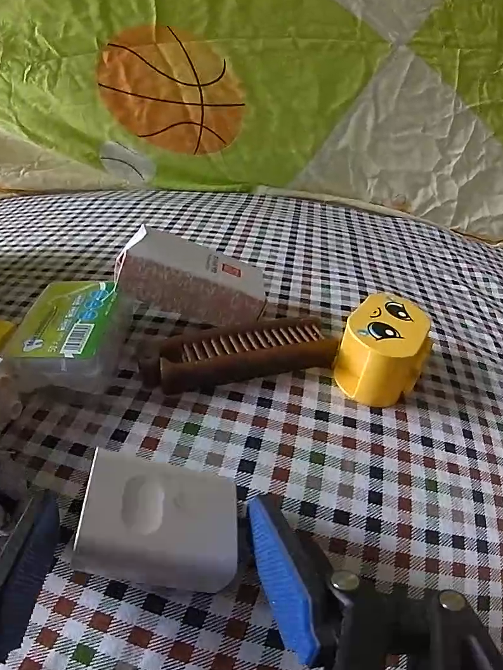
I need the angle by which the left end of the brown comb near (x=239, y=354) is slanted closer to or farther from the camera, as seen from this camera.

closer to the camera by 22°

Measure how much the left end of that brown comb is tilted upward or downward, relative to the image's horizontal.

downward by 11°

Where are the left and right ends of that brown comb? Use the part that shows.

(x=140, y=373) and (x=337, y=336)

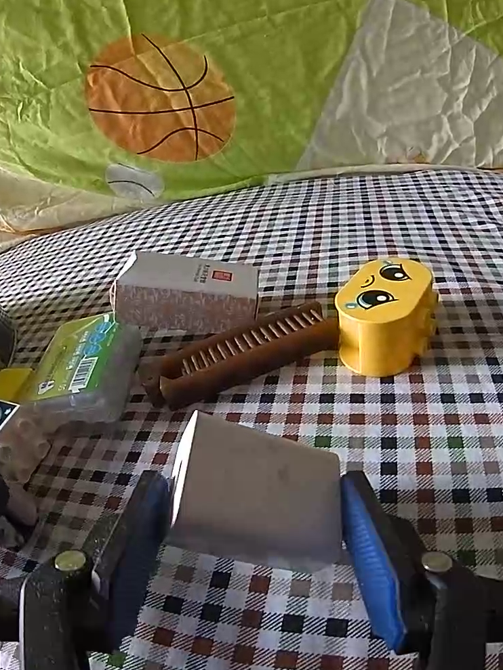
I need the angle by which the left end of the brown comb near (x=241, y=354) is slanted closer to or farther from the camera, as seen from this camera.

closer to the camera by 11°

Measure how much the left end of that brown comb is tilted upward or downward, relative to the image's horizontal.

downward by 23°

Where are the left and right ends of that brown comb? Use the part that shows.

(x=146, y=396) and (x=335, y=314)

